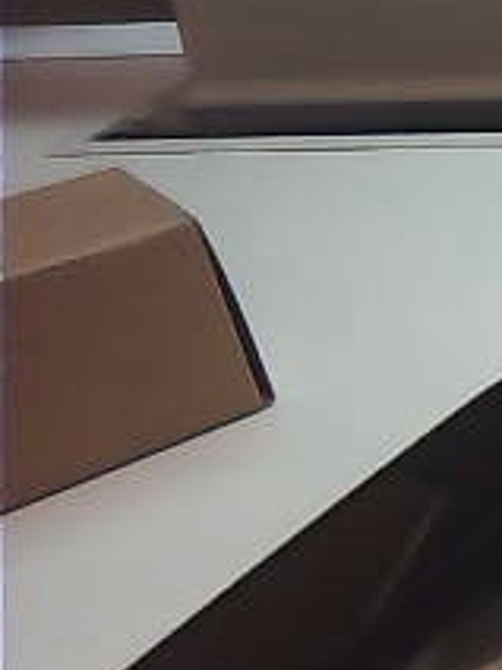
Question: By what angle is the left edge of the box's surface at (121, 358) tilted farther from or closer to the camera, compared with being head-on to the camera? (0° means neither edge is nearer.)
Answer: Closer by 19 deg

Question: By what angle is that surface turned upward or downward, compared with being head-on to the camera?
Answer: Down by 18 deg

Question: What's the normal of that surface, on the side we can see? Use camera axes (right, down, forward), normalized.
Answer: x=0.38, y=0.28, z=-0.88

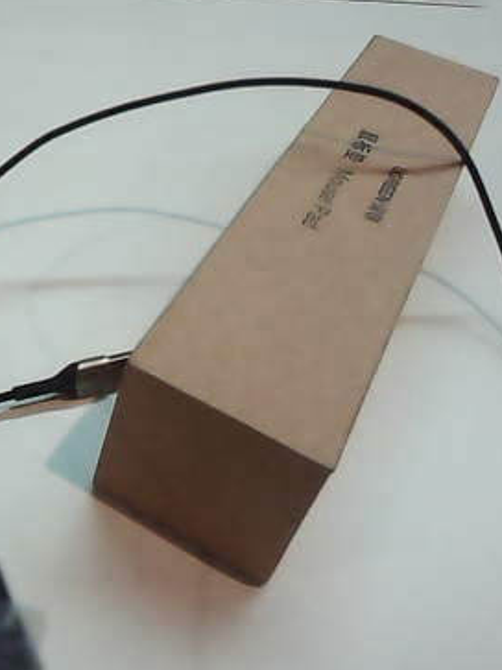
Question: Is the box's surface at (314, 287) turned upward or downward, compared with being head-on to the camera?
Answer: Up

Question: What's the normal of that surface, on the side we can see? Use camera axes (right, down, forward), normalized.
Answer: x=0.26, y=-0.69, z=-0.68

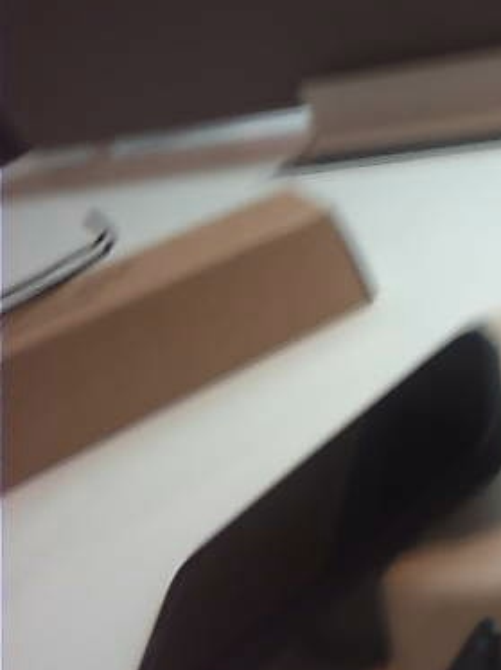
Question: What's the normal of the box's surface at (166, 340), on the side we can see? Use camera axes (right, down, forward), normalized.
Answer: x=0.30, y=0.33, z=-0.90

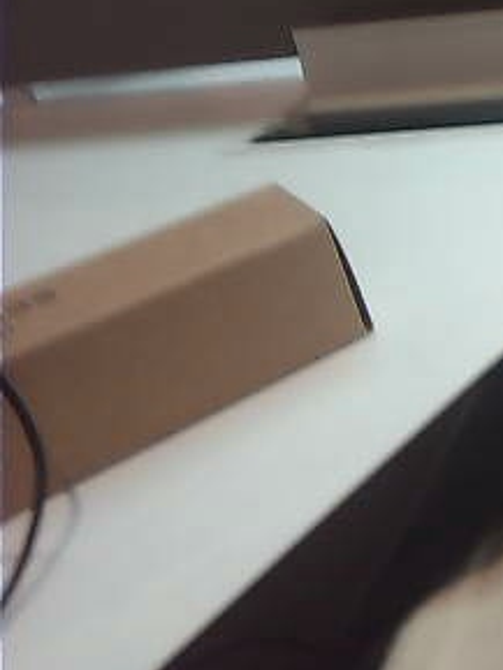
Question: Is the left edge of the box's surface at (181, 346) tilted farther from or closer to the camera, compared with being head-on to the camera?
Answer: Closer

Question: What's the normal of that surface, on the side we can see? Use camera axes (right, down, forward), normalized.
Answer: x=0.33, y=0.36, z=-0.87

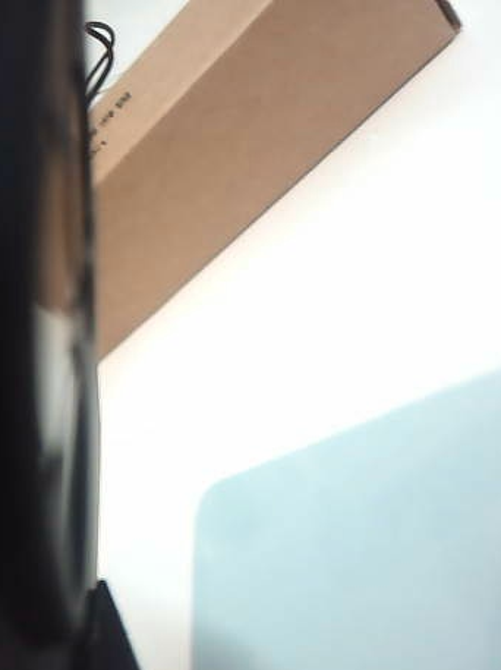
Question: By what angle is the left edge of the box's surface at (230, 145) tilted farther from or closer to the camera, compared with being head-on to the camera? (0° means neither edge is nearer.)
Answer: Closer by 20 deg

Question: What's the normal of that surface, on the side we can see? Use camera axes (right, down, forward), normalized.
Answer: x=0.34, y=0.58, z=-0.74

